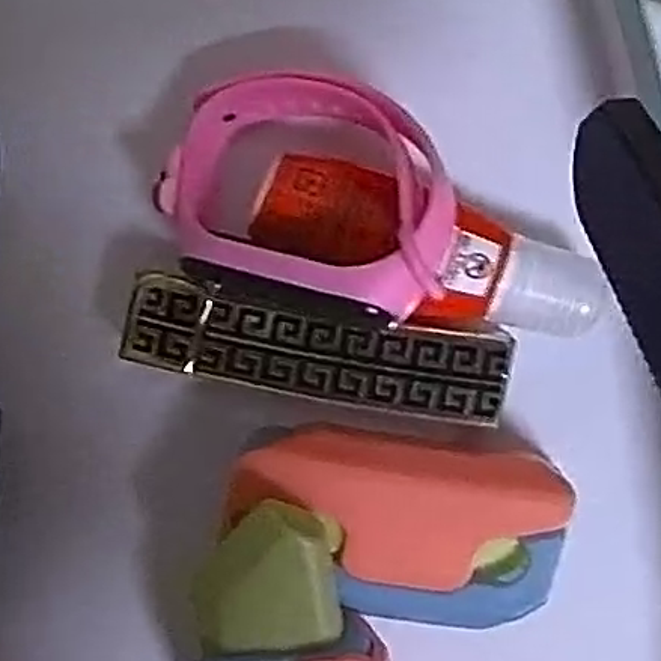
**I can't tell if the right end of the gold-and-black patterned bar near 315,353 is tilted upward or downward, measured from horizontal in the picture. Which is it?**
down

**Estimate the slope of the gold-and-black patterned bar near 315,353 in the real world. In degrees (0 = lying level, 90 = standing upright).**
1 degree

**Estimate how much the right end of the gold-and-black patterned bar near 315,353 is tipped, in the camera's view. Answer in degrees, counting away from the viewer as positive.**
-2

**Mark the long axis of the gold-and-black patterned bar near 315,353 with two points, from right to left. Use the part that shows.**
508,386 and 126,306

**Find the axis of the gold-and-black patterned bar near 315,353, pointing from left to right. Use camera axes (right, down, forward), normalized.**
x=0.98, y=0.21, z=-0.03

